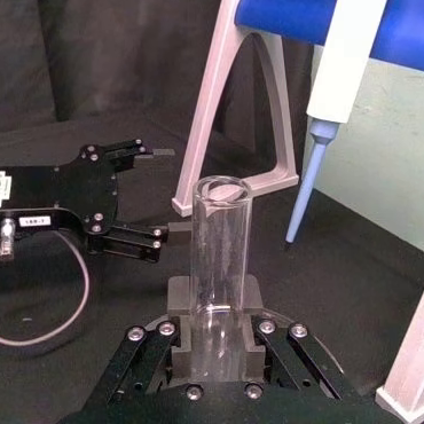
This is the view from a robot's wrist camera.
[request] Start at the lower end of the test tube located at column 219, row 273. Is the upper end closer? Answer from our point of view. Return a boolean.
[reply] true
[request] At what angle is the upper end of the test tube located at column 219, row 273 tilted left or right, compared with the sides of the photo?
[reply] right by 2 degrees
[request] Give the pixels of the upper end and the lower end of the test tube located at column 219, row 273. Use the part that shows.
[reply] column 222, row 176 and column 215, row 382
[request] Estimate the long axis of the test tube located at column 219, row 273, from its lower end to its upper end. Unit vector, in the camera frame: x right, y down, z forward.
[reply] (0.03, -0.90, -0.44)
